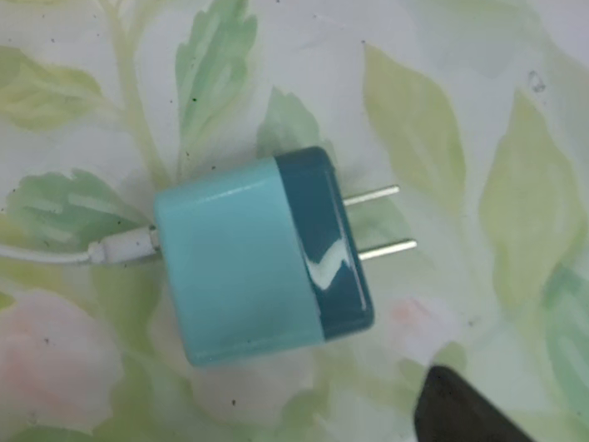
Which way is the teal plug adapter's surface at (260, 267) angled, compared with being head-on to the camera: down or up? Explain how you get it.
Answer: Normal (right, down, forward): [0.14, 0.10, -0.99]
Result: Down
